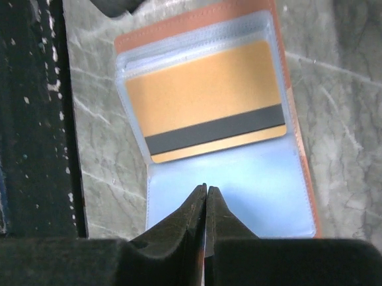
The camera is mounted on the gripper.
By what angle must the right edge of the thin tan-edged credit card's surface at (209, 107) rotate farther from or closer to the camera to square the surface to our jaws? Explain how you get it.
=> Normal (right, down, forward): [-0.21, 0.29, -0.93]
Line between the fingertips: [1.00, 0.00, -0.10]
Result: Turn it farther from the camera by 7 deg
